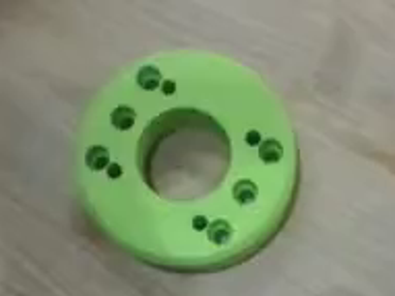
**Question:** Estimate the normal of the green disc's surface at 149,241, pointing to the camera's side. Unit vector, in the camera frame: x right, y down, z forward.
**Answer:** [-0.12, -0.33, -0.94]

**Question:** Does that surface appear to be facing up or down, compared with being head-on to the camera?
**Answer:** up

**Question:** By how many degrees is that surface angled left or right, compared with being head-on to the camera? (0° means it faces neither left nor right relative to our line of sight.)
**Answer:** left by 11 deg

